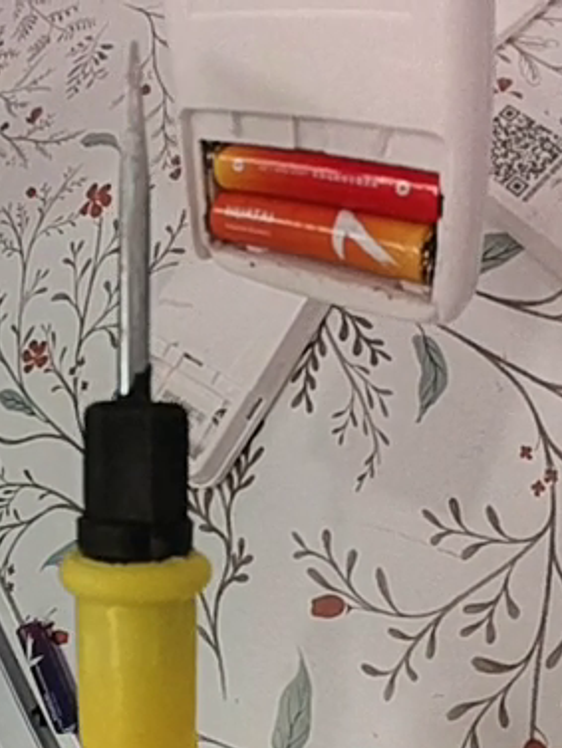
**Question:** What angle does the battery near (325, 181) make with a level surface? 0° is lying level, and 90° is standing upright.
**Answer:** 3 degrees

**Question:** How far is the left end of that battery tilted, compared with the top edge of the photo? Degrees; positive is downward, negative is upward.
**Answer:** -9

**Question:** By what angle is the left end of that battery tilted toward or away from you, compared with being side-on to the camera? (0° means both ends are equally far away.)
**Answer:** away from me by 27 degrees

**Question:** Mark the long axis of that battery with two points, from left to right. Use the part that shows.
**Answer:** (208, 166) and (442, 202)

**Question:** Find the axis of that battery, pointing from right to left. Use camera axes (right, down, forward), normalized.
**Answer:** (-0.86, -0.27, 0.44)

